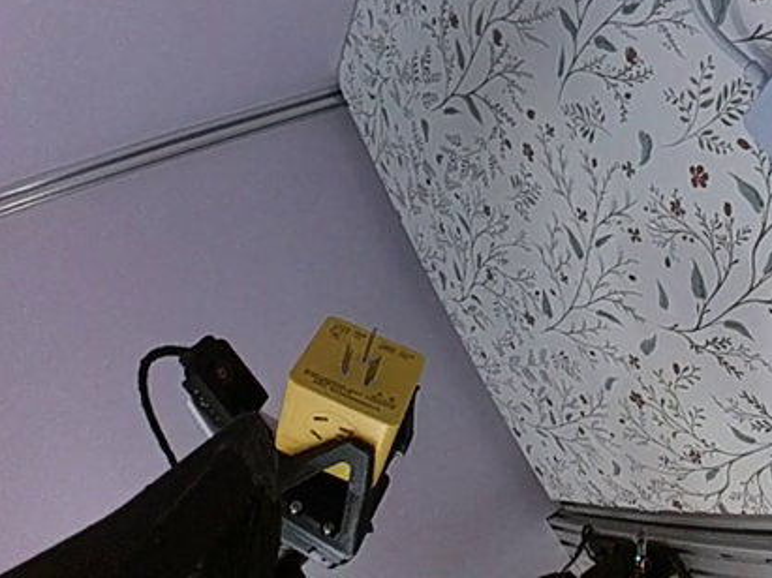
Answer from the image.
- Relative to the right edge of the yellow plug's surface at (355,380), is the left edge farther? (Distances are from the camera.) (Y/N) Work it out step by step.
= Normal (right, down, forward): [0.27, -0.73, -0.63]
Result: N
